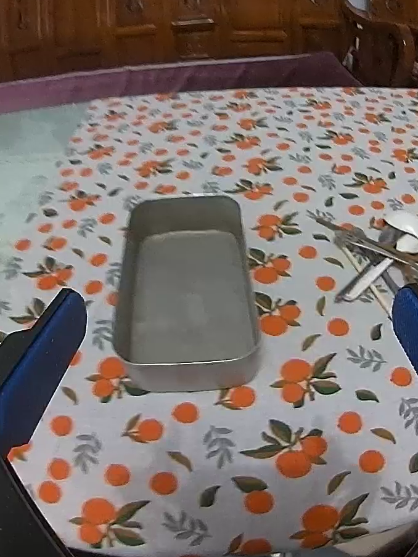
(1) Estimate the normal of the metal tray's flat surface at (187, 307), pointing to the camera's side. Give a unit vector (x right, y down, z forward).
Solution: [-0.05, -0.64, -0.77]
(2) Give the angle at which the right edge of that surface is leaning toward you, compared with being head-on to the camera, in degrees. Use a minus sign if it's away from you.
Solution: 6
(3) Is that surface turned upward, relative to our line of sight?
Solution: yes
